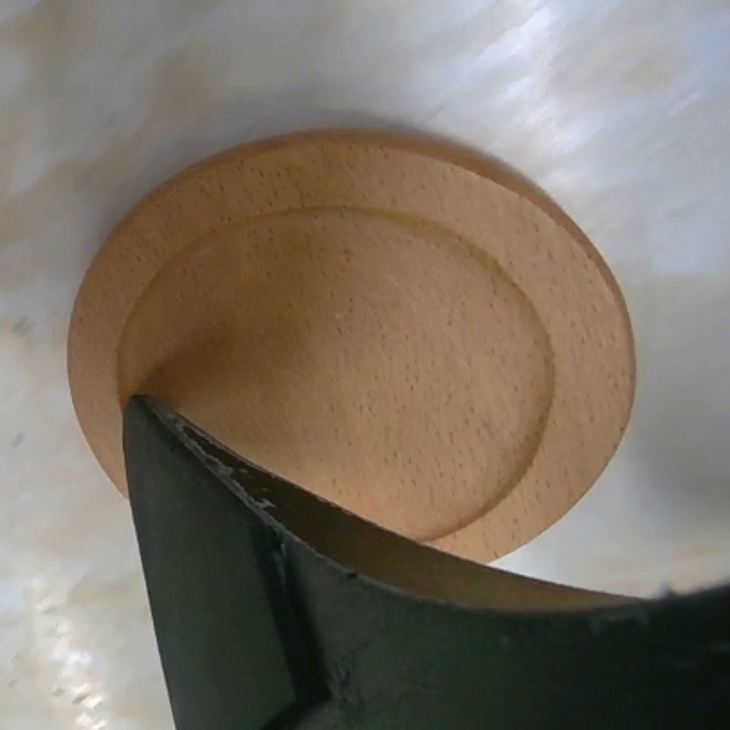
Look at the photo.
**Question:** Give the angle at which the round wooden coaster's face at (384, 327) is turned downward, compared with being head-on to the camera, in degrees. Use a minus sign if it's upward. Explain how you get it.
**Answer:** Normal (right, down, forward): x=0.04, y=0.42, z=-0.91
Result: 22

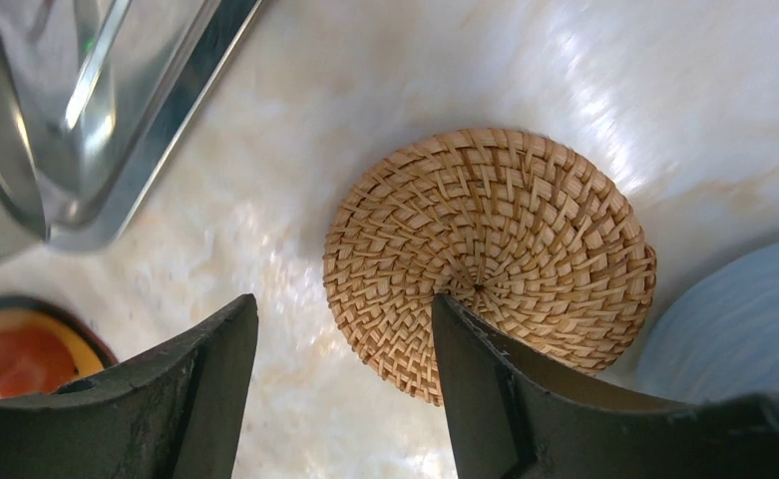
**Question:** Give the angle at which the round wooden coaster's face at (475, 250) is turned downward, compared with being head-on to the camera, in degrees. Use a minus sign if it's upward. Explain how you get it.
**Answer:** Normal (right, down, forward): x=-0.20, y=0.34, z=-0.92
Result: 22

